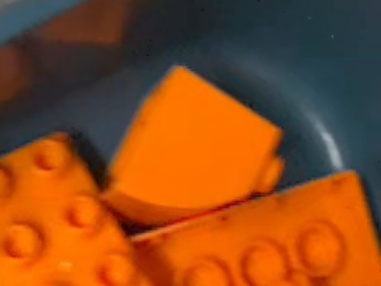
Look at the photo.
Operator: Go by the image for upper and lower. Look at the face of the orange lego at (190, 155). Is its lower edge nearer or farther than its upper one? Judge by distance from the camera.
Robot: Nearer
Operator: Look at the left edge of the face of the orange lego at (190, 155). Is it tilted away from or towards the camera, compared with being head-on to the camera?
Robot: Towards
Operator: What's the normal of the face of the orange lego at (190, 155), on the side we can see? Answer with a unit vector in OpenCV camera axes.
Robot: [0.27, -0.21, -0.94]
